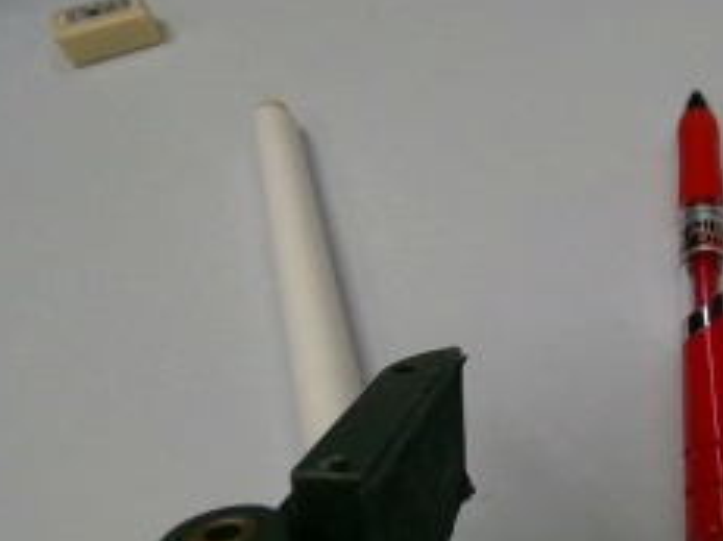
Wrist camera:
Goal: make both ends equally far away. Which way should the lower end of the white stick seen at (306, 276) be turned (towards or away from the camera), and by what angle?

Turn it 52° away from the camera.

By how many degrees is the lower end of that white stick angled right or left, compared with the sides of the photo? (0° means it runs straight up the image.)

12° right.

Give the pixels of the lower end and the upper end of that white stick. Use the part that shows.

(340, 438) and (271, 101)

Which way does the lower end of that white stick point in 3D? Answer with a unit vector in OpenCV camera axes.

[0.16, 0.65, -0.75]

